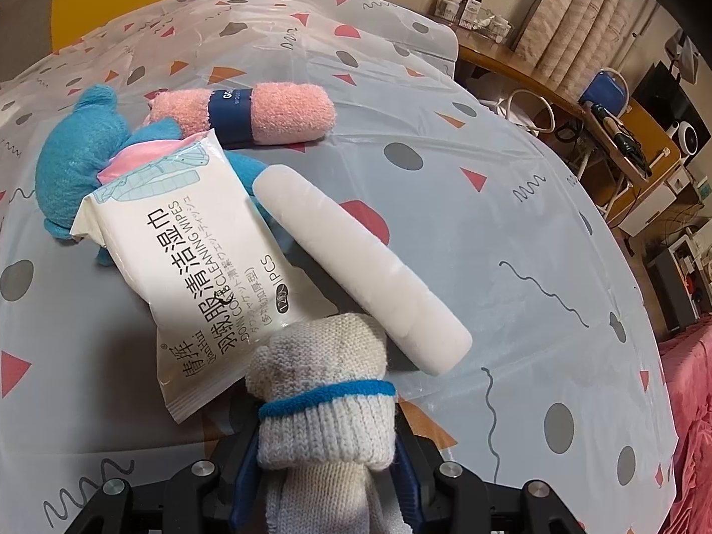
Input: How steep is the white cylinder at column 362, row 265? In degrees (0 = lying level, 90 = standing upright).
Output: 4°.
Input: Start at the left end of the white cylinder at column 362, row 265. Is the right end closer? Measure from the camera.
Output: Yes.
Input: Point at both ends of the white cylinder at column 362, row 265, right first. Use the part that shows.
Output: column 457, row 364 and column 260, row 173
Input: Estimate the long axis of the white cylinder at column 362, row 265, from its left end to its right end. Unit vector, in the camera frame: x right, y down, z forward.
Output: (0.71, 0.69, -0.17)
